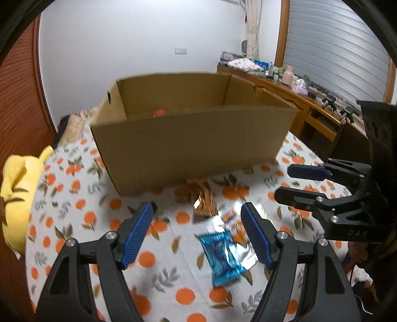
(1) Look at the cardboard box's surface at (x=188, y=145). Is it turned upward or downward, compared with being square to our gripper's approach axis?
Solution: Down.
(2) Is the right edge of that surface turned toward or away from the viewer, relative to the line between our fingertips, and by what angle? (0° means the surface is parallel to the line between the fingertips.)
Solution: 20 degrees away.
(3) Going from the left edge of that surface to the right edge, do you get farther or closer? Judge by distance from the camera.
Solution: Farther.
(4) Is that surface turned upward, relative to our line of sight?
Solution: Nope.
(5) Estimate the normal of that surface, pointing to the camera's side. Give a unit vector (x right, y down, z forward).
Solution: (0.35, 0.69, -0.63)
